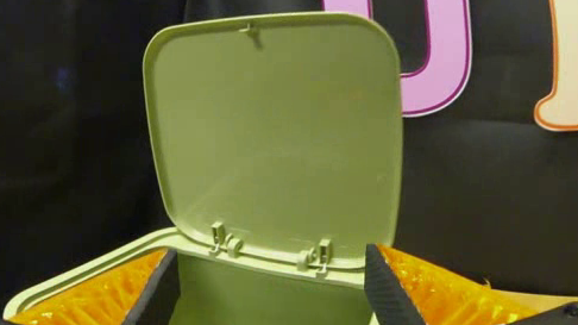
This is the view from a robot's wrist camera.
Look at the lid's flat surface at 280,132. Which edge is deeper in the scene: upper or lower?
The lower edge.
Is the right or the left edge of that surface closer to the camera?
The right edge.
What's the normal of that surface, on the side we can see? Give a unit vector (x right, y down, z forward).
(-0.36, 0.37, -0.86)
